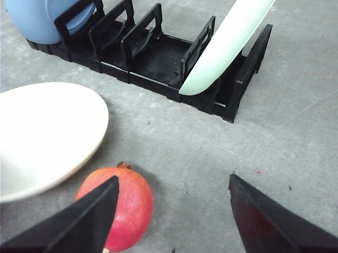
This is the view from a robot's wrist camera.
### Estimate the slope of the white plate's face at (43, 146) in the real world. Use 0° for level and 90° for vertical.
1°

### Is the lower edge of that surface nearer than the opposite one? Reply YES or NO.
YES

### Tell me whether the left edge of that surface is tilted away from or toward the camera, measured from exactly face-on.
Away

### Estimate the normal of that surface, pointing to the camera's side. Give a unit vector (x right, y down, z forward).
[-0.08, -0.56, -0.83]

